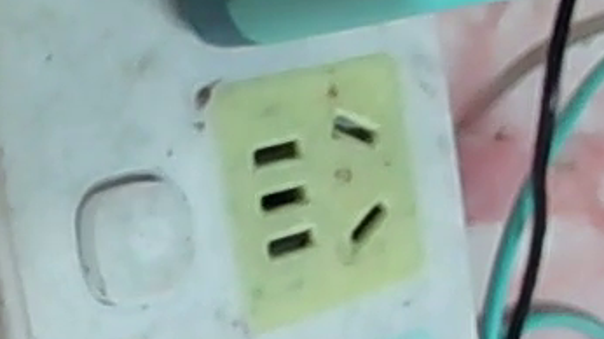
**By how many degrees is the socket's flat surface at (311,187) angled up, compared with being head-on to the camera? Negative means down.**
-3

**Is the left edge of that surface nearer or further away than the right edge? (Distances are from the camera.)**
nearer

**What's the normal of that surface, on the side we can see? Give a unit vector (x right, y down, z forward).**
[0.62, 0.02, -0.79]

